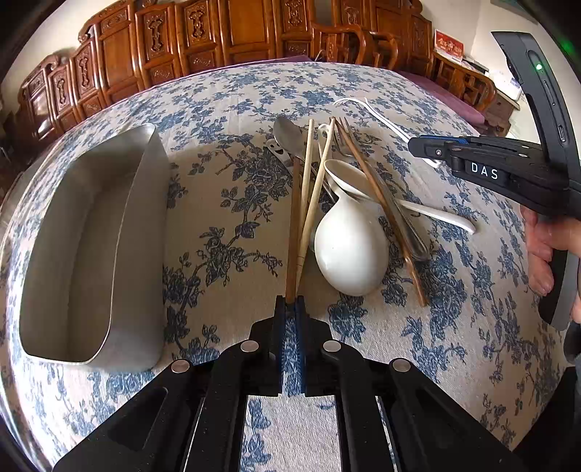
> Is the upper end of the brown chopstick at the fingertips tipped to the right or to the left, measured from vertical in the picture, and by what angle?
3° to the right
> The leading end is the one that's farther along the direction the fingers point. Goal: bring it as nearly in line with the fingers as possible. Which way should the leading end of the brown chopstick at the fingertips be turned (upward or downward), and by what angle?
turn it 43° downward
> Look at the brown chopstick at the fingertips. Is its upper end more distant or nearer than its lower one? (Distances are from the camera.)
more distant
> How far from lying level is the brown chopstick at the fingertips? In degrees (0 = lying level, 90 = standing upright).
1°
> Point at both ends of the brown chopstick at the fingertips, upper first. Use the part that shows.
297,157 and 290,303
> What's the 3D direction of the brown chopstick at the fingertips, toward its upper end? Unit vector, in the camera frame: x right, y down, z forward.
(0.05, -0.82, 0.56)
